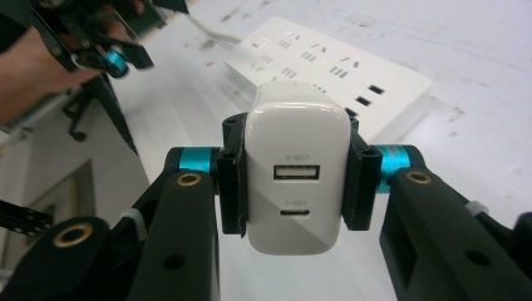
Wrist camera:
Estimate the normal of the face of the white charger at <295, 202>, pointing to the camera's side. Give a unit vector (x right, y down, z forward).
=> [-0.02, 0.42, -0.91]
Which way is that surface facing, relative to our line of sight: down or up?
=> down
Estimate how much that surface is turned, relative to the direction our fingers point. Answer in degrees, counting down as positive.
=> 7
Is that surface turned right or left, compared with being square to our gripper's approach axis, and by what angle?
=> 1 degree left
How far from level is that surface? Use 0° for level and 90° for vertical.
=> 62 degrees
